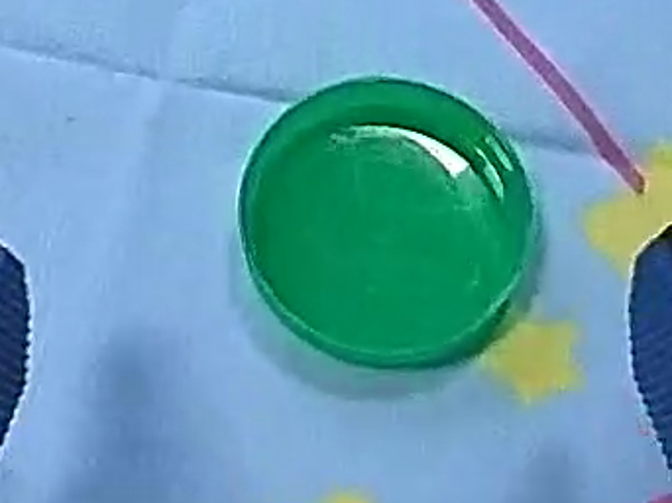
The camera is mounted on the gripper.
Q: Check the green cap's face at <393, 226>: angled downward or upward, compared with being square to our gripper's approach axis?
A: Up.
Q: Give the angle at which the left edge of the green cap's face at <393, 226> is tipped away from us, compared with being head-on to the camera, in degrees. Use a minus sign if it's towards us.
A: -12
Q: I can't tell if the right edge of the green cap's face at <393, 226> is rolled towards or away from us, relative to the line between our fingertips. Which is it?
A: Away.
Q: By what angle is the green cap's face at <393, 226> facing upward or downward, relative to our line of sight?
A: Up by 13 degrees.
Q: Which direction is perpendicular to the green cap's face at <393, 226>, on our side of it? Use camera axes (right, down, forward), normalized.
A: [0.15, -0.20, -0.97]
